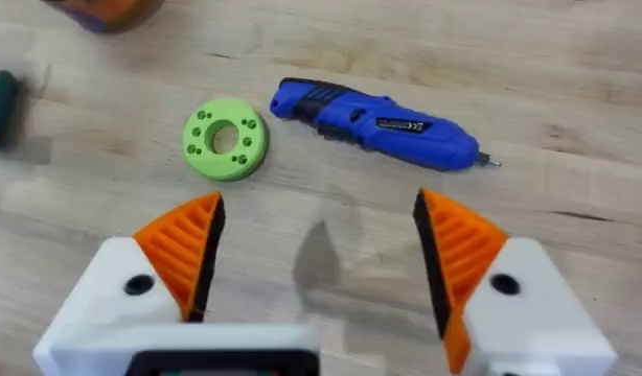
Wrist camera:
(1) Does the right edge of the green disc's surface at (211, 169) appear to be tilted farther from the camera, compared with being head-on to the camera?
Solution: no
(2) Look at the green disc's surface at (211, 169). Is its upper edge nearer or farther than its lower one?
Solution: farther
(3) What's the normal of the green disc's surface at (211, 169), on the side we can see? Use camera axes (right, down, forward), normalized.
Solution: x=-0.12, y=-0.17, z=-0.98
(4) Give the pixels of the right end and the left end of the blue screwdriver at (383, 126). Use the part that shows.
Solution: (499, 166) and (275, 88)
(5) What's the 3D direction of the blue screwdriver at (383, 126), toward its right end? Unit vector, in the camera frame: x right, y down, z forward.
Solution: x=0.91, y=0.37, z=-0.21
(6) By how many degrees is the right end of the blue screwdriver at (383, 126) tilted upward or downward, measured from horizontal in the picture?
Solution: 19 degrees down
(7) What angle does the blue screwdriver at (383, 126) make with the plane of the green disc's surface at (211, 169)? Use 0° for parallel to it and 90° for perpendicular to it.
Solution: 2 degrees
